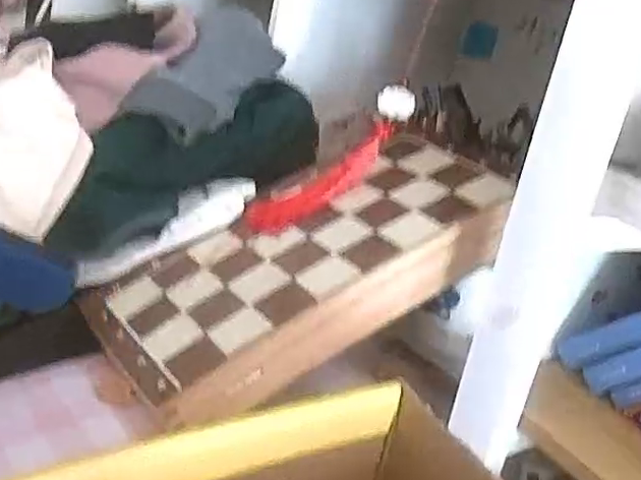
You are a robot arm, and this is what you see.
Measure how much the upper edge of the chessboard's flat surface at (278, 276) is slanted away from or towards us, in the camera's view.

Away from us by 53 deg

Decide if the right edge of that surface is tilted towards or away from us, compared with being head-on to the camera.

Towards us

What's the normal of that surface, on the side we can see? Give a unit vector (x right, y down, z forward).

x=-0.22, y=-0.80, z=-0.56

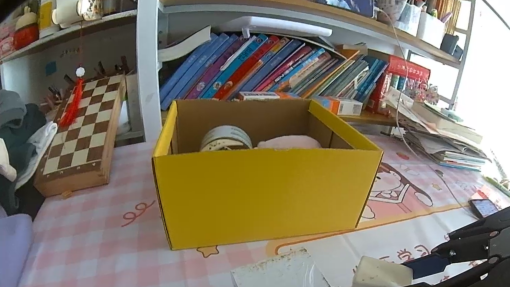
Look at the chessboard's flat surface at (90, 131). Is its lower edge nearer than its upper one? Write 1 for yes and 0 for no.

1

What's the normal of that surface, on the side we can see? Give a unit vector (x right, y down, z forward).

x=0.16, y=-0.66, z=-0.73

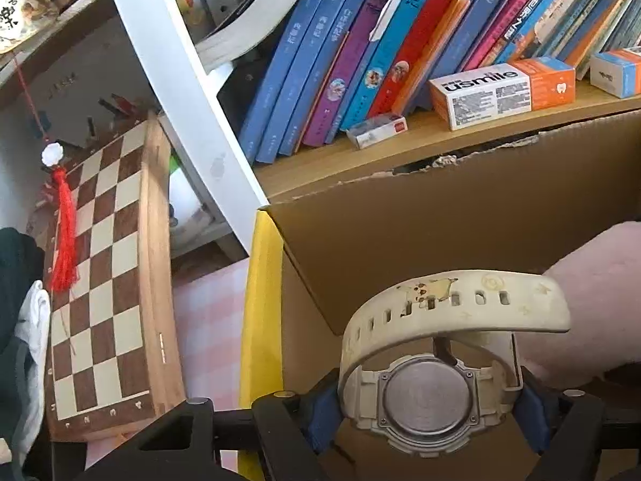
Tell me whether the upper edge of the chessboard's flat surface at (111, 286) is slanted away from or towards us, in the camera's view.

Away from us

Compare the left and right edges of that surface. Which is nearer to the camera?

The right edge

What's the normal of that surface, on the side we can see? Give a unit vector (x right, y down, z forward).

x=-0.29, y=-0.39, z=-0.87

